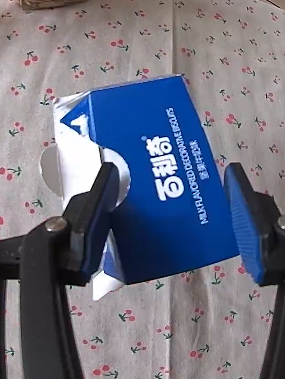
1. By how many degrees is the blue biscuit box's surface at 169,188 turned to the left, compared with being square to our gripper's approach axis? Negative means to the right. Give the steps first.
Normal (right, down, forward): x=-0.04, y=-0.18, z=-0.98
Fingers: x=0.08, y=-0.55, z=0.83
Result: -3
